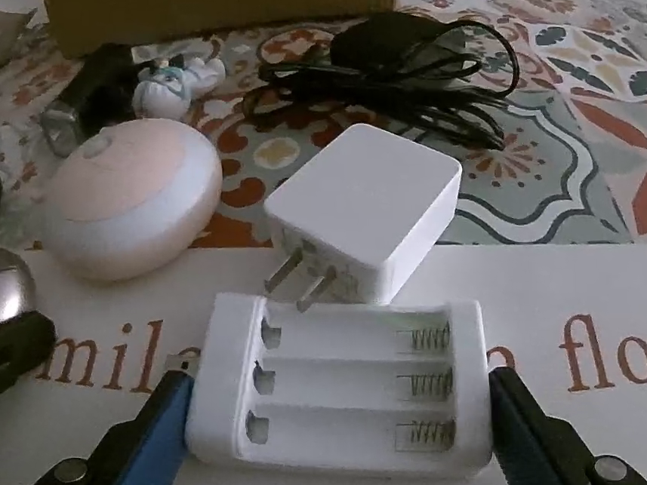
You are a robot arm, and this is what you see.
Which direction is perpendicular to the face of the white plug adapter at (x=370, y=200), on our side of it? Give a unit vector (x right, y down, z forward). [-0.08, -0.63, -0.77]
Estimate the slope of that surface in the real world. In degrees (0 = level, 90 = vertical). 0°.
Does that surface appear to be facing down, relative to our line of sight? No.
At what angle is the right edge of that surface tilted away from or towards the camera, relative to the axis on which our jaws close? Towards the camera by 4°.
